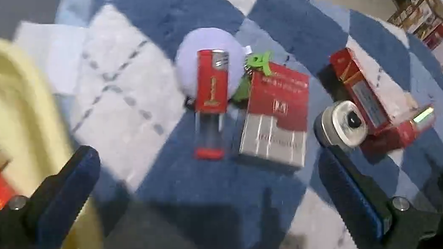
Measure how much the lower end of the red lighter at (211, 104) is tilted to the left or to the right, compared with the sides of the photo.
4 deg left.
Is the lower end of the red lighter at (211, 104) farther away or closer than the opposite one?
Farther away.
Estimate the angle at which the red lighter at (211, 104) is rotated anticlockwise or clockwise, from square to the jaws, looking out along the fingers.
3 deg clockwise.
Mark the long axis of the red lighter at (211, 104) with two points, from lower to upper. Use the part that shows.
(207, 159) and (214, 49)
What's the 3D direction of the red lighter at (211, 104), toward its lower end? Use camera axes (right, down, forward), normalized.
[-0.07, 0.97, 0.23]
